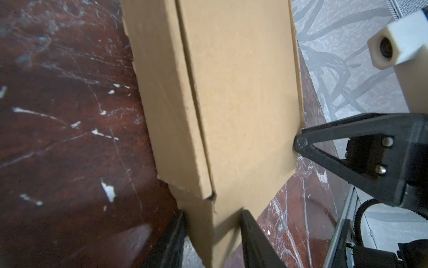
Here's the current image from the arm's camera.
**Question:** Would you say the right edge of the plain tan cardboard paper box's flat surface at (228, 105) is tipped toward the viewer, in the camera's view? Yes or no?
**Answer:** No

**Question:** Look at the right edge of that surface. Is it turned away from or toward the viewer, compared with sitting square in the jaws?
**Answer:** Away

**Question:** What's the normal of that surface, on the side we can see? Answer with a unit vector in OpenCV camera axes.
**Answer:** [0.71, -0.01, -0.70]

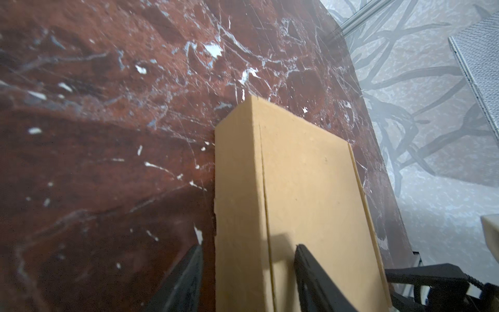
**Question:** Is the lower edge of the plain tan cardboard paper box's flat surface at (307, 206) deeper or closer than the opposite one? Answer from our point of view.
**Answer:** Closer

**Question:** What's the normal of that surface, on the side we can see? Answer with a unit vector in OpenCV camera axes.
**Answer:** [0.63, -0.28, -0.72]

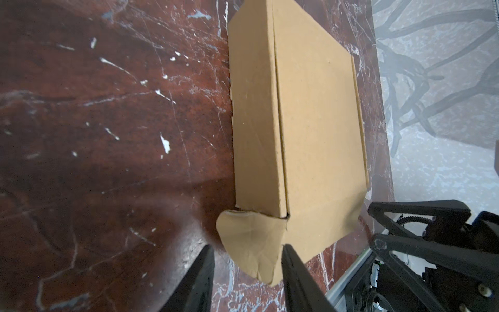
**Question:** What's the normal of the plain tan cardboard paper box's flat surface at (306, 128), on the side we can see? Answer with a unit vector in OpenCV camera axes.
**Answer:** [0.65, -0.11, -0.75]

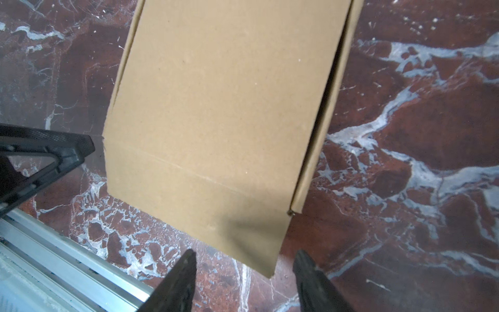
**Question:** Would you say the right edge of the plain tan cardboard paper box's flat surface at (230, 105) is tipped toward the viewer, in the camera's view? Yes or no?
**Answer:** Yes

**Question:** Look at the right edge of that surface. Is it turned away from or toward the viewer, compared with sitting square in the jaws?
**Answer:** Toward

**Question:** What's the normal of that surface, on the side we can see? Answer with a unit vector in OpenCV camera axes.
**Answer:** [-0.23, -0.04, -0.97]

